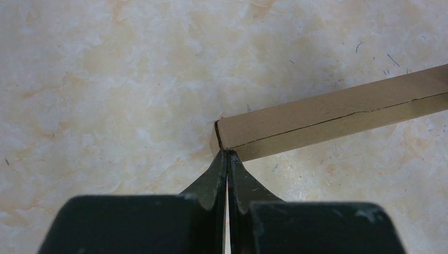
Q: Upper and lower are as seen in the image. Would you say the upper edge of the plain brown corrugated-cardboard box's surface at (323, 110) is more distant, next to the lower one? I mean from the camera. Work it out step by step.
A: Normal (right, down, forward): x=-0.07, y=-0.65, z=-0.76
Result: Yes
